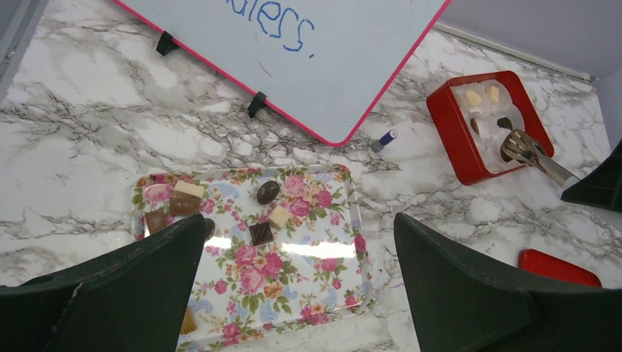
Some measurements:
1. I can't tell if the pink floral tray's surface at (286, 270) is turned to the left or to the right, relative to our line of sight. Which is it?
right
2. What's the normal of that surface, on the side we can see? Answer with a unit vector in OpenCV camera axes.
x=0.30, y=-0.29, z=-0.91
